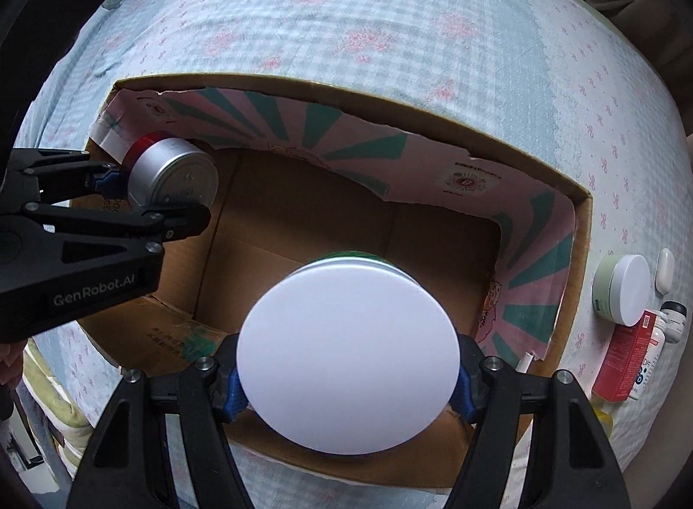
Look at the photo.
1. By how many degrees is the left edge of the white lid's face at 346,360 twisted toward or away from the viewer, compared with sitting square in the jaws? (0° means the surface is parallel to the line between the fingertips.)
0°
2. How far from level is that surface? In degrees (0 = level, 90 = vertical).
5°
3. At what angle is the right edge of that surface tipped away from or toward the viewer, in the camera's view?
0°
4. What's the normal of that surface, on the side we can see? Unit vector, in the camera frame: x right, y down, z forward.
[0.00, -0.04, -1.00]
